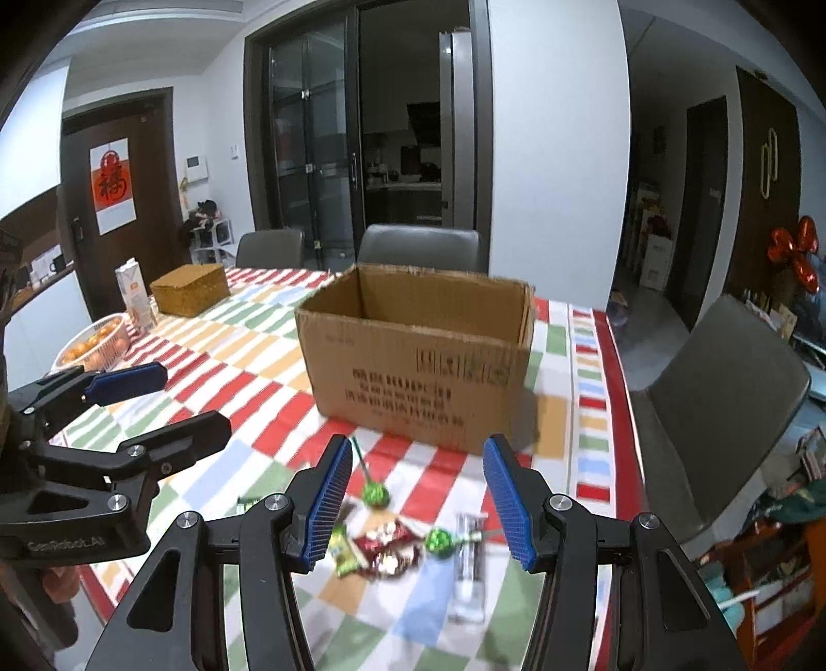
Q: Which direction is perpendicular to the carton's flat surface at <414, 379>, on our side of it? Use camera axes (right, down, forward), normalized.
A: x=-0.35, y=0.51, z=-0.79
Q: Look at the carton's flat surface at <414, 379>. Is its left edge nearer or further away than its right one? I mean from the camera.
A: further away
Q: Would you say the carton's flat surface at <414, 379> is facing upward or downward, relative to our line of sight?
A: down
